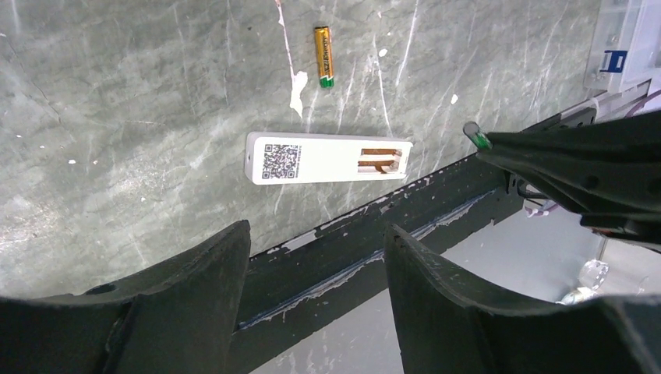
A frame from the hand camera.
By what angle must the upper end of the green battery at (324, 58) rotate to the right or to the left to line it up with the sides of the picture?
turn it 5 degrees right

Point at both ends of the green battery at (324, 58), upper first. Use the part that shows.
(321, 26) and (327, 87)

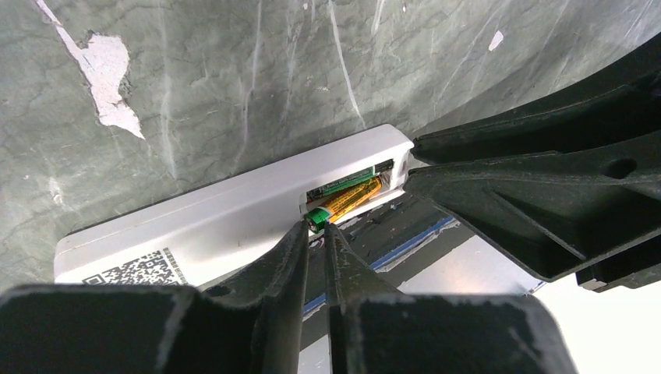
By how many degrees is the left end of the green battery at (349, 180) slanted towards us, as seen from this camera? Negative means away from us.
22

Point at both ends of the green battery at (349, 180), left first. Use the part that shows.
(306, 198) and (393, 163)

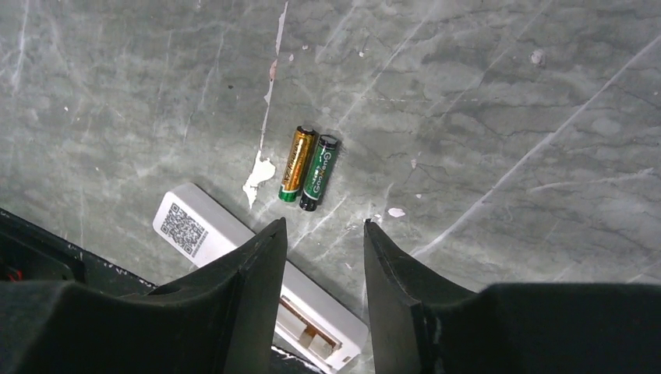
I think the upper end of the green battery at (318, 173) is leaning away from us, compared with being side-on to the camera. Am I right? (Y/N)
N

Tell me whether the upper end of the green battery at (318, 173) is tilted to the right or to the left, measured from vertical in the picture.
right

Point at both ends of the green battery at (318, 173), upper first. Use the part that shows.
(332, 136) and (305, 210)

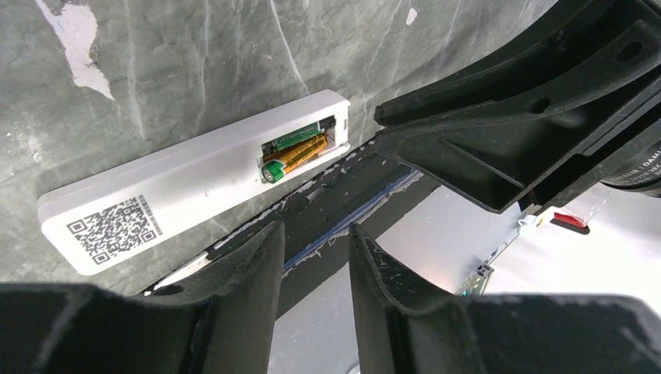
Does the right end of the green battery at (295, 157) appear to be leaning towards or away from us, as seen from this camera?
away

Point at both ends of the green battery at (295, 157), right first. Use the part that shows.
(326, 138) and (263, 177)

